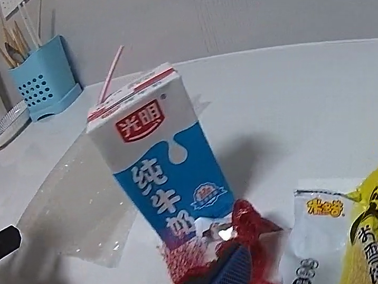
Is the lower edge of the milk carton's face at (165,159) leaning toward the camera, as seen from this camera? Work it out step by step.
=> Normal (right, down, forward): (0.25, 0.41, -0.87)
Result: no
